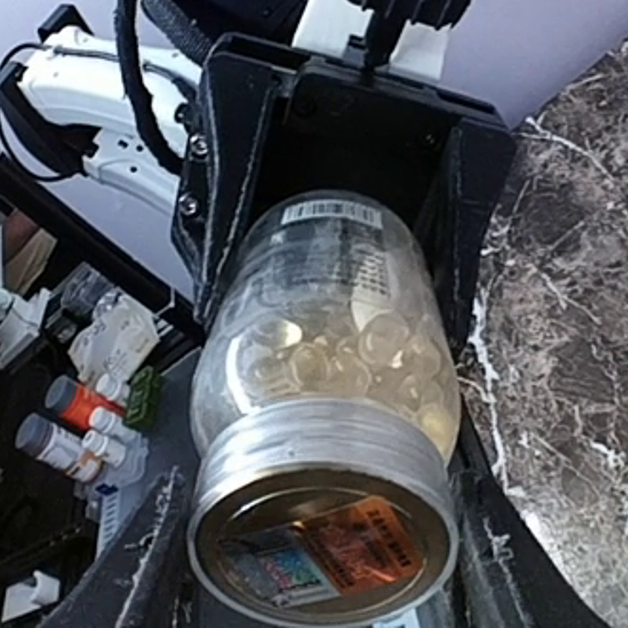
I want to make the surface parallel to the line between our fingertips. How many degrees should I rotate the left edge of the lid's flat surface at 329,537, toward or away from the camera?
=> turn it 2 deg toward the camera
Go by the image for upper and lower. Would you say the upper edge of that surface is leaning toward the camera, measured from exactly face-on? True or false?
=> true
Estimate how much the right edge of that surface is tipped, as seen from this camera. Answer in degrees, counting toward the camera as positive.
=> 3
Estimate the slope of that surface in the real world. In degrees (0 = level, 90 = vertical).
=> 69 deg
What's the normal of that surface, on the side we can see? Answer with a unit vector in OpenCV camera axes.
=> (-0.05, 0.39, -0.92)
